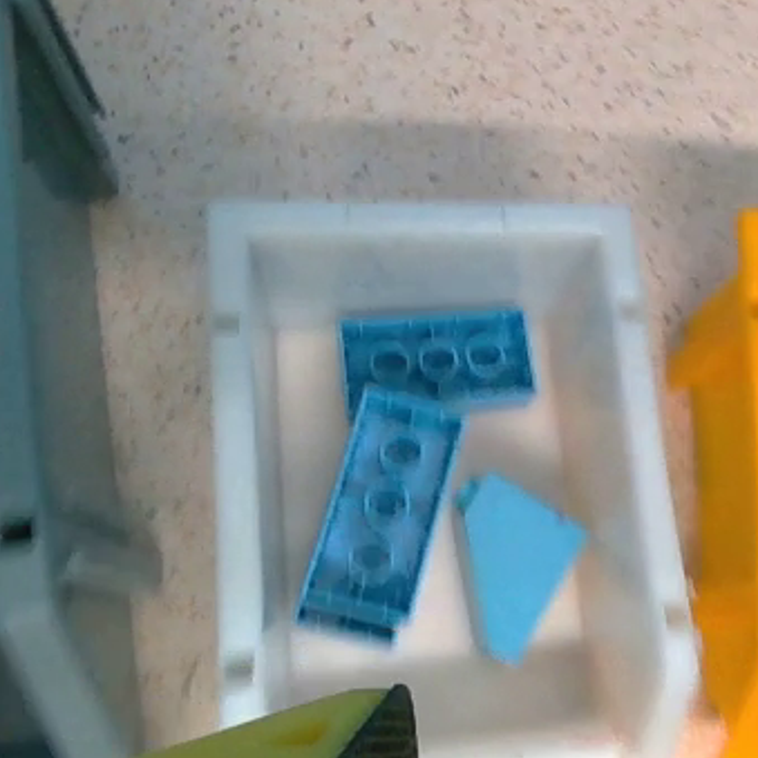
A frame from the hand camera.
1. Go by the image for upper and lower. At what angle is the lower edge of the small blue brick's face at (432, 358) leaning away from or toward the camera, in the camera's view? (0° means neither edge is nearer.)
7 degrees toward
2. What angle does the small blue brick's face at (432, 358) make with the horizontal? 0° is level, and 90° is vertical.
12 degrees
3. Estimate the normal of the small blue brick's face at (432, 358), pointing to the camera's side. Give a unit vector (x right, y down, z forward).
(0.03, -0.10, -0.99)
